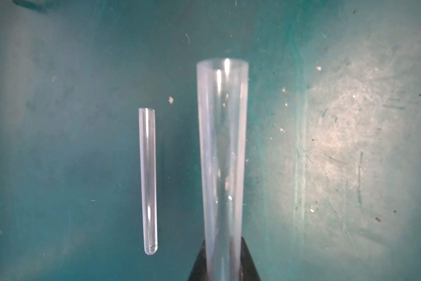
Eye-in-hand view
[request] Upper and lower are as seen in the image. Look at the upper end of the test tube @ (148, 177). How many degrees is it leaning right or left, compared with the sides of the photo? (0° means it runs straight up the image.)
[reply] left by 2°
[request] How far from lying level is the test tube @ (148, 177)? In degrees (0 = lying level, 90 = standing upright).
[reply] 0°
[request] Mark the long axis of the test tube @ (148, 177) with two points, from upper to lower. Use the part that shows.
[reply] (146, 108) and (151, 254)
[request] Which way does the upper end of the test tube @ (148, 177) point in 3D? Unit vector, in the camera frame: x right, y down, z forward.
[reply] (0.01, -1.00, -0.03)
